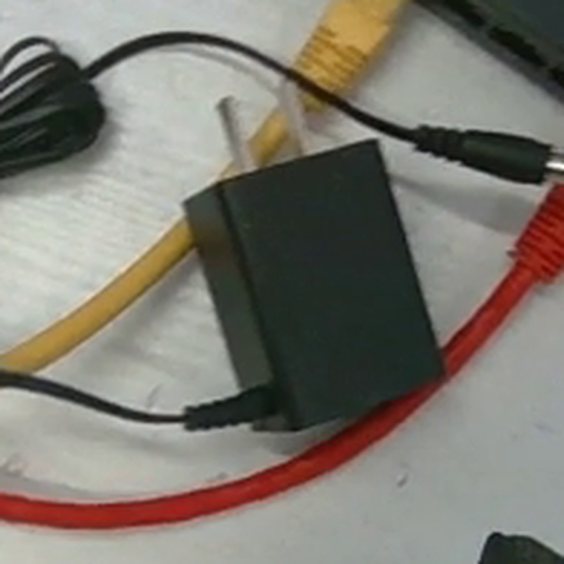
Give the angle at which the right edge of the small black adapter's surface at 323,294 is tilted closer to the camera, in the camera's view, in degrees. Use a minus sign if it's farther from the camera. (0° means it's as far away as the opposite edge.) -22
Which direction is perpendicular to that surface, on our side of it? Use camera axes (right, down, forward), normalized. (0.34, -0.14, -0.93)
